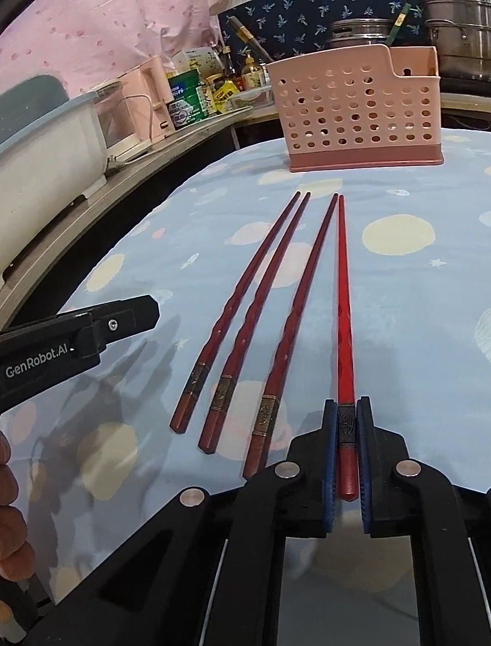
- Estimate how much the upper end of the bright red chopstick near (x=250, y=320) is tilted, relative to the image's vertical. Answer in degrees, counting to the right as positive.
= 22
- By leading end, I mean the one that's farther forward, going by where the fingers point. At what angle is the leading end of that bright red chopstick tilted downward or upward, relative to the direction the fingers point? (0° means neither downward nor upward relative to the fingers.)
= 37° up
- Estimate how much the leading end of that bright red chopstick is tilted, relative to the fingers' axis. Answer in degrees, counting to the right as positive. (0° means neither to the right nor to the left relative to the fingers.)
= 8
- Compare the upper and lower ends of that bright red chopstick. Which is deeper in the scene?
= upper
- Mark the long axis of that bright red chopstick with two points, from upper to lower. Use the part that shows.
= (x=309, y=192) and (x=205, y=452)
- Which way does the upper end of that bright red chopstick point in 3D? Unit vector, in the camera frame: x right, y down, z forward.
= [0.31, -0.76, 0.58]
